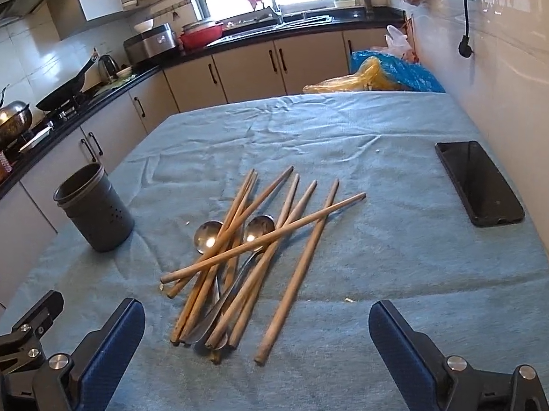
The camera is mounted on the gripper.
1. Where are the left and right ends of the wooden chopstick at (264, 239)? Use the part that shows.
(161, 283) and (365, 193)
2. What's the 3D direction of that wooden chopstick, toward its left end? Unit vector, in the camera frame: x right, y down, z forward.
x=-0.87, y=0.35, z=-0.34
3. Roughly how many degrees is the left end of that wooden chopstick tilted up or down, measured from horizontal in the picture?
24 degrees down.
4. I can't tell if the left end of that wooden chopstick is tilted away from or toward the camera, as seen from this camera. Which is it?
Toward.
